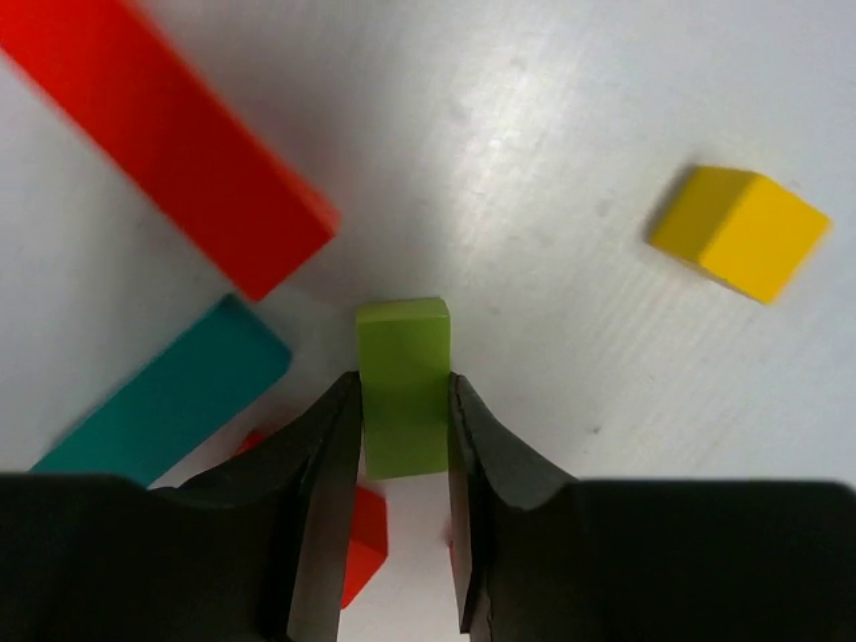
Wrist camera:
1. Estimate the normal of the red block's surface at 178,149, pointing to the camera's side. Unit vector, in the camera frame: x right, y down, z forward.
[0.09, 0.34, -0.94]
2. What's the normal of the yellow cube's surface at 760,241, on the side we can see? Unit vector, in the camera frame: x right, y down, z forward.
[0.08, 0.33, -0.94]
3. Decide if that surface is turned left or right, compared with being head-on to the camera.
right
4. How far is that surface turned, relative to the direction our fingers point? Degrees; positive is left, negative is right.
-5
